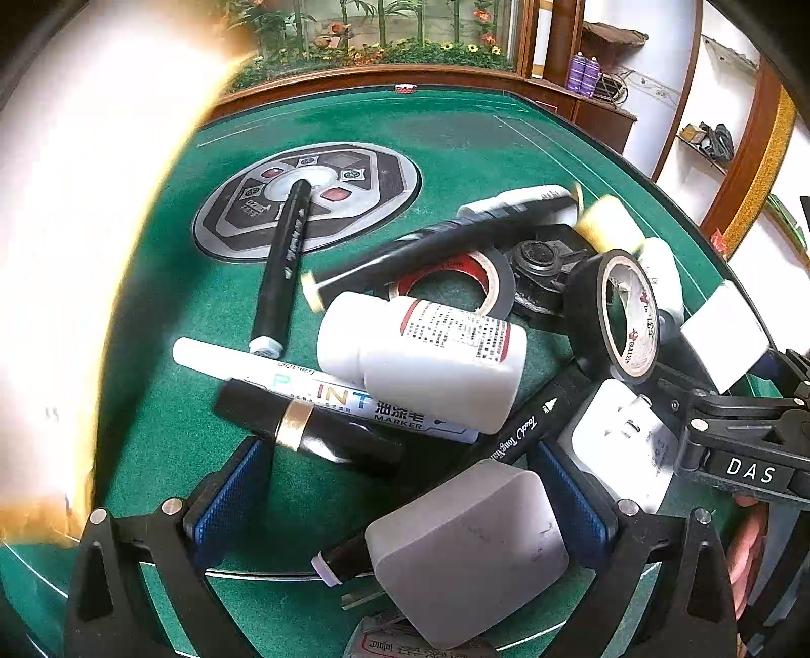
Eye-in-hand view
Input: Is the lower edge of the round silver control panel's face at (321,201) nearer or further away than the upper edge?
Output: Nearer
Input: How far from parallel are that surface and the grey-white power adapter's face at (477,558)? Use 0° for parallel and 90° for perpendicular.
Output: 14°
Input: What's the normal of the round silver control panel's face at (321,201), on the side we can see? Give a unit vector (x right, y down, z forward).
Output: [0.01, -0.58, -0.82]
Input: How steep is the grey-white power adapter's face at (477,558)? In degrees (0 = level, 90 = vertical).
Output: 14°
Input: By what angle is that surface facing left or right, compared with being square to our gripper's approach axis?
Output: Right by 8°
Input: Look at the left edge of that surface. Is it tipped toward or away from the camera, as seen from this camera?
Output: Toward
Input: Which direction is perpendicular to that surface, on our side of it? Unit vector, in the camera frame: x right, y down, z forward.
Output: [0.14, -0.39, -0.91]
